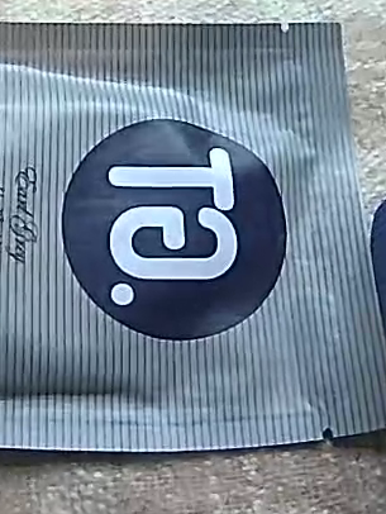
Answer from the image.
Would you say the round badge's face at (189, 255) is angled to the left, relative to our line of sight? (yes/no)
No.
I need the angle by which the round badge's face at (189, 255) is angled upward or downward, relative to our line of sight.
5 degrees up.
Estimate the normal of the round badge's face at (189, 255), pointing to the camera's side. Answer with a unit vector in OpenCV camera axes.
[0.21, -0.08, -0.97]
